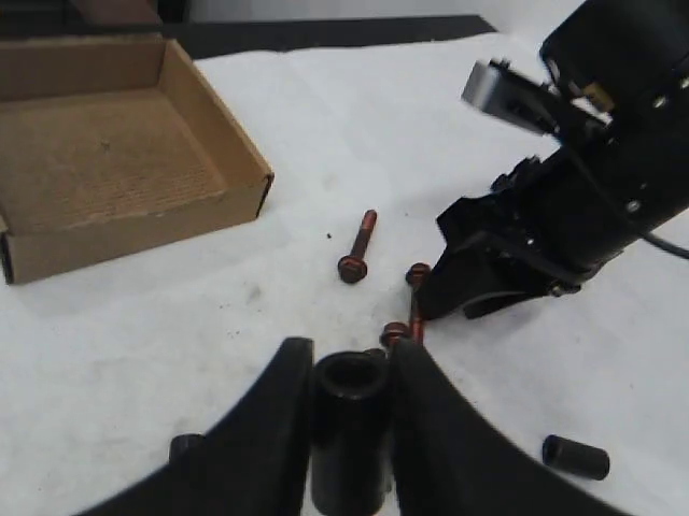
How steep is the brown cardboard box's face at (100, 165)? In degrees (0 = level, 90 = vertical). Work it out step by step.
Normal (right, down, forward): [0.31, -0.63, -0.72]
Up: [0.31, -0.62, -0.72]
Result: 0°
